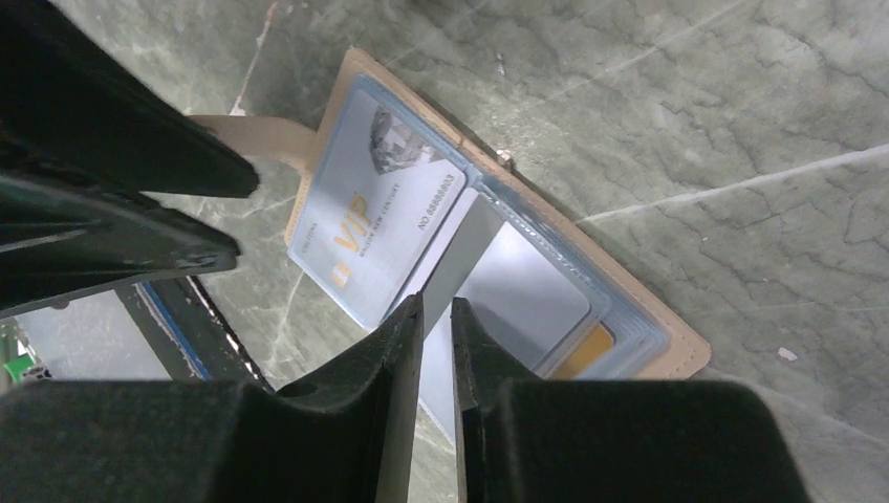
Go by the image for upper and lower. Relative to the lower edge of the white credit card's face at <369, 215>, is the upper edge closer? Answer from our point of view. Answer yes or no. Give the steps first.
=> Normal (right, down, forward): (-0.55, 0.26, -0.80)
Result: yes
